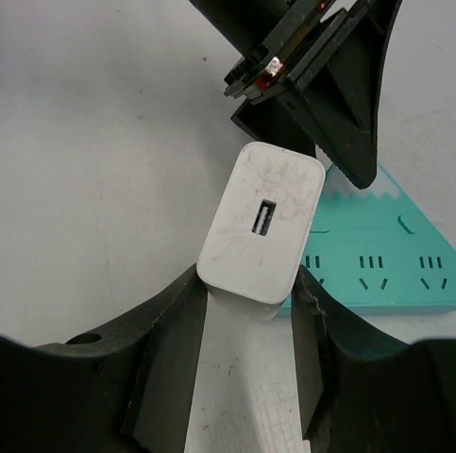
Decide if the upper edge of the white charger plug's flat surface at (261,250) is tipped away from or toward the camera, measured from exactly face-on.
away
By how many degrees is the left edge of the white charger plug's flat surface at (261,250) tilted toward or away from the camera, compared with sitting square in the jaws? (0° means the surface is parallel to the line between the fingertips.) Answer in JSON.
{"direction": "toward", "degrees": 1}
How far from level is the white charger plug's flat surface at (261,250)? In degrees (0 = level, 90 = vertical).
15 deg
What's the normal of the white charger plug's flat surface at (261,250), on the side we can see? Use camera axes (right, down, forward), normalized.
(-0.07, -0.31, -0.95)
